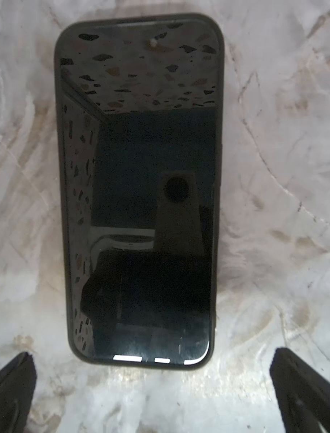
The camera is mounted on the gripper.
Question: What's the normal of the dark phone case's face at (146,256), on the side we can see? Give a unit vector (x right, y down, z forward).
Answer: [0.01, 0.03, -1.00]

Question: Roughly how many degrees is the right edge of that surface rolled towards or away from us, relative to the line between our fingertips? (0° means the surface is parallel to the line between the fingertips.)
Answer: towards by 3°

